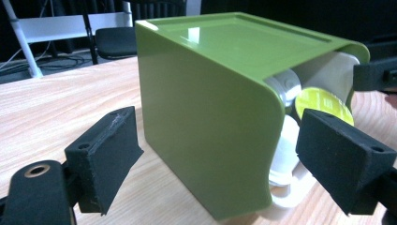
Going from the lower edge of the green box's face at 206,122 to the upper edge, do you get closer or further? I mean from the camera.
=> Closer.
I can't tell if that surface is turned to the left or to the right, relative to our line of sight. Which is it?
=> To the left.
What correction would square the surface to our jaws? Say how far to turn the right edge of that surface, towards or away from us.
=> Turn it 45° away from us.
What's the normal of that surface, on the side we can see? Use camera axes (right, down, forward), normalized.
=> [-0.71, 0.34, -0.62]
